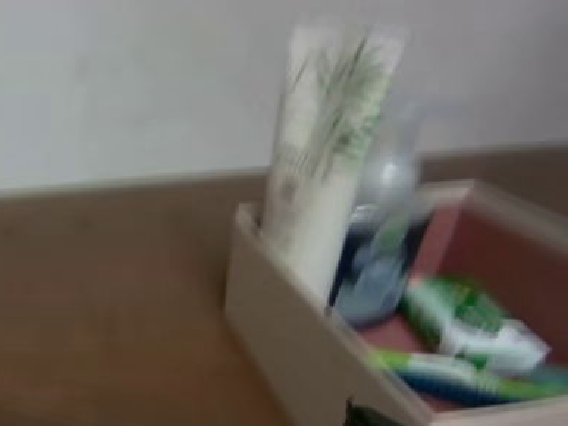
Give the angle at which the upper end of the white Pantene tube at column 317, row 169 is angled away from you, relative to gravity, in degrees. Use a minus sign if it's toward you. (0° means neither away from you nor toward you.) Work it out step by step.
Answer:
Ends: upper column 345, row 27; lower column 292, row 295
Axis, lower to upper (right, down, forward): [0.14, -0.93, -0.33]
Up: [0.14, -0.89, -0.42]
Result: 6
